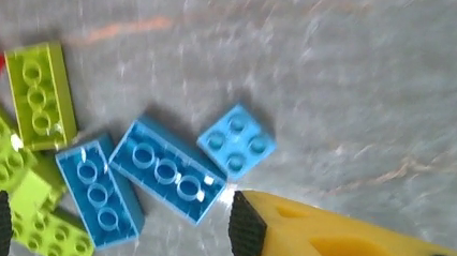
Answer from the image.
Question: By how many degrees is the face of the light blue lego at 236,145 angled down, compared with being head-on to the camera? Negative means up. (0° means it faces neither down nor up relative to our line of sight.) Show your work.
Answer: Normal (right, down, forward): (-0.03, 0.23, -0.97)
Result: 16

